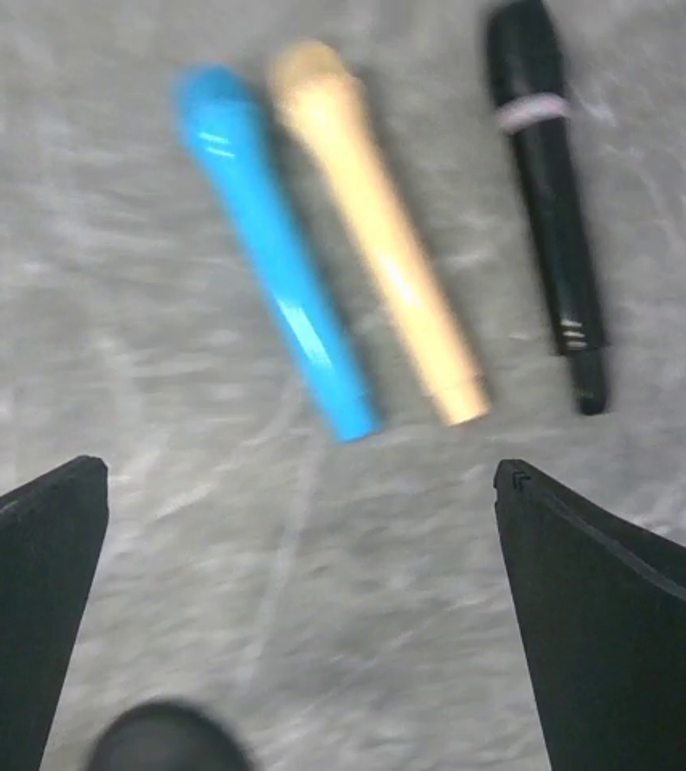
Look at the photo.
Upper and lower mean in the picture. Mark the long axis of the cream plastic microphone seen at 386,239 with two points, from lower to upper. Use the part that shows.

470,419 and 296,44

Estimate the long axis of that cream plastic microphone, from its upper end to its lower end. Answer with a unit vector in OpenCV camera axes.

[0.42, 0.91, 0.00]

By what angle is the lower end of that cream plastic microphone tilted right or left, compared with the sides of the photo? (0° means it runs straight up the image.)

25 degrees right

